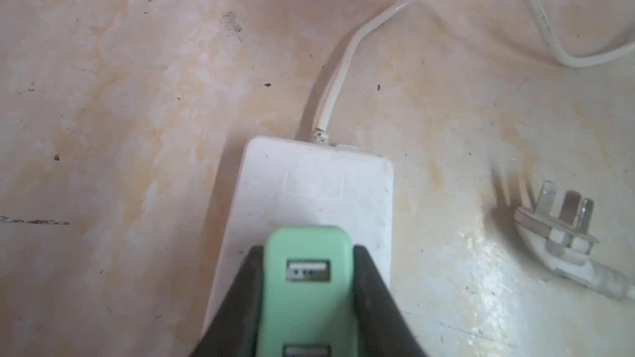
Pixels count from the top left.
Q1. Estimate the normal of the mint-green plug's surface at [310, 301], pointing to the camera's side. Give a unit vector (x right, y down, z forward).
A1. (-0.02, -0.11, -0.99)

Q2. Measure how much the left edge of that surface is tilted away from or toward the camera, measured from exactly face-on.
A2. 3 degrees away

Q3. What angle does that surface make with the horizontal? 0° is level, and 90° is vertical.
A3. 4 degrees

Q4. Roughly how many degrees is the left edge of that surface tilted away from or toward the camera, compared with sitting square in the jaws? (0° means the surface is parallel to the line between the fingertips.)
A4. 4 degrees away

